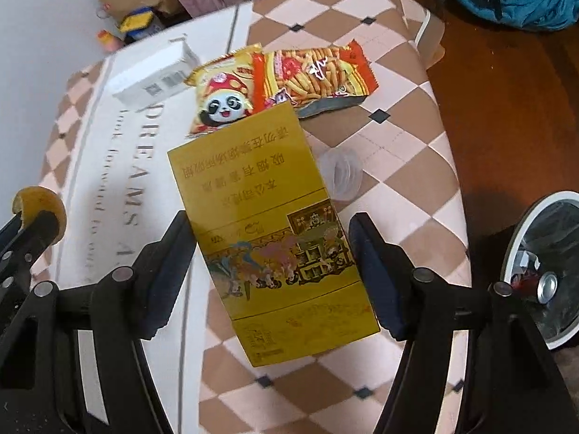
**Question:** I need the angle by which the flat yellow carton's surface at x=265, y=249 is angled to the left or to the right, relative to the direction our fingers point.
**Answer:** 8 degrees left

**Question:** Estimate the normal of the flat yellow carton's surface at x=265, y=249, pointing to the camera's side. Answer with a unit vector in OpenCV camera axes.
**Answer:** [-0.06, 0.01, -1.00]

